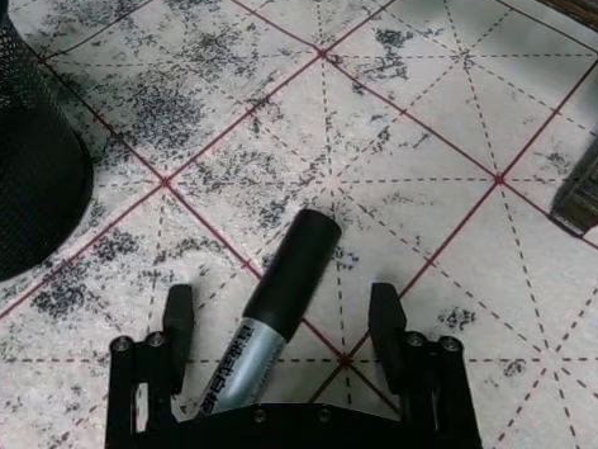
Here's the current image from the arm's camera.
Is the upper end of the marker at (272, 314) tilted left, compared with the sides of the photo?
no
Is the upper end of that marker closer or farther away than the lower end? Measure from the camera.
farther away
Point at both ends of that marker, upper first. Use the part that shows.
(326, 215) and (213, 425)
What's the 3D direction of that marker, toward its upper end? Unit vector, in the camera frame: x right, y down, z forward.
(0.46, -0.81, 0.36)
